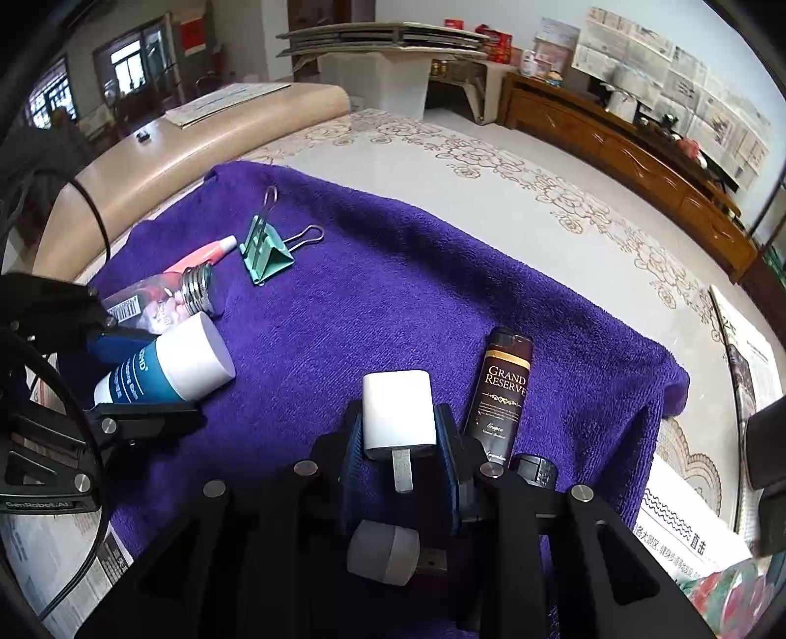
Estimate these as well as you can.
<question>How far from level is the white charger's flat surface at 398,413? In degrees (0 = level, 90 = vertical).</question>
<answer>3°.</answer>
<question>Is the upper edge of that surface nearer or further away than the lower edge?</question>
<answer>Further away.</answer>
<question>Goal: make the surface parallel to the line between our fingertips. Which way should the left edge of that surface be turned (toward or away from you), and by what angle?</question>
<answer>Turn it 1° away from me.</answer>
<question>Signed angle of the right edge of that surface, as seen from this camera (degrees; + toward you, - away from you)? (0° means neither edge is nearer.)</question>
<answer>-1</answer>
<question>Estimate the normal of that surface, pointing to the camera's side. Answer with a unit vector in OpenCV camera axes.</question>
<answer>[0.00, -0.63, -0.78]</answer>
